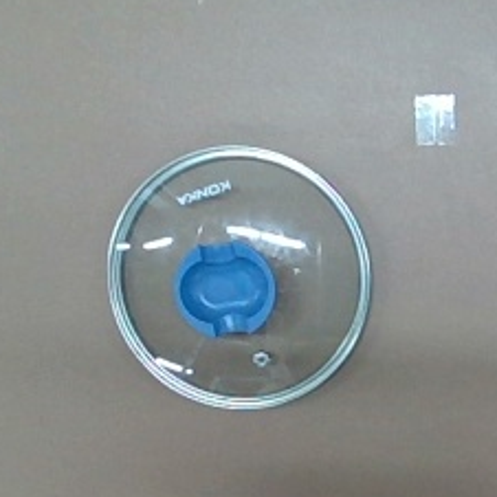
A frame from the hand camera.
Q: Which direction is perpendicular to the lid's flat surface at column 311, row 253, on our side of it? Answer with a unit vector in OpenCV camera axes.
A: [-0.20, 0.05, -0.98]
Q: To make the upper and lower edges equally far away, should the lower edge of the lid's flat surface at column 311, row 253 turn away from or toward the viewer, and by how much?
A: turn it toward the viewer by 3 degrees
